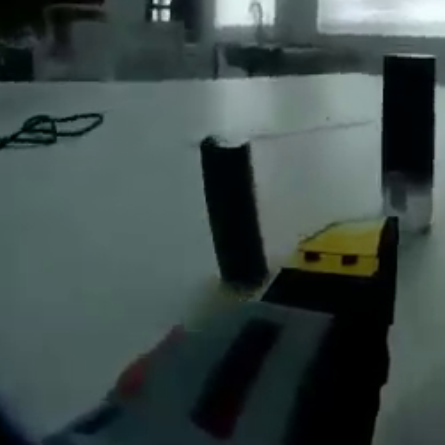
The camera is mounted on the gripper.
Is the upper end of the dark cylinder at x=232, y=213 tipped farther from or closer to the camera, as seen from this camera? Closer
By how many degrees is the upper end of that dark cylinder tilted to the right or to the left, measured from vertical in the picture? Left by 7°
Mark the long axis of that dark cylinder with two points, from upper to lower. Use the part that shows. x=226, y=137 and x=246, y=289
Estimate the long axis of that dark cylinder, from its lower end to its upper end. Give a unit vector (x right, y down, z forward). [-0.09, -0.91, -0.41]
